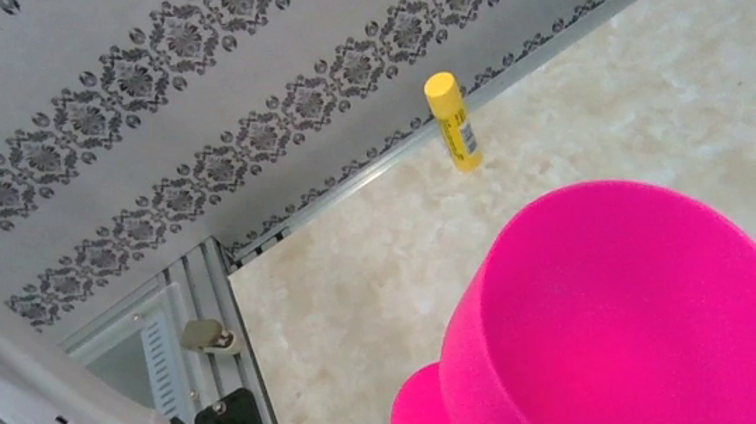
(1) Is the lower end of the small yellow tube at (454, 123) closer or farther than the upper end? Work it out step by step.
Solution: Ends: lower (472, 169); upper (434, 75)
Axis, upper to lower (right, down, forward): [0.39, 0.56, 0.73]
Result: farther
